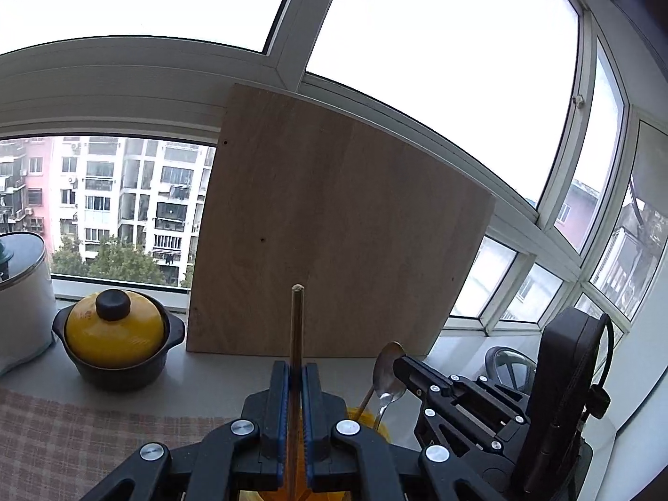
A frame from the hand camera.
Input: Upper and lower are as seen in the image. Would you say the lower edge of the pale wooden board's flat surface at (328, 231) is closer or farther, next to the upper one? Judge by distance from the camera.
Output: farther
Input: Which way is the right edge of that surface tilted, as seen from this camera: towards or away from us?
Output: away
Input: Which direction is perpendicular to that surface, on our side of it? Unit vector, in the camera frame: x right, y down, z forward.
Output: (0.40, 0.34, -0.85)
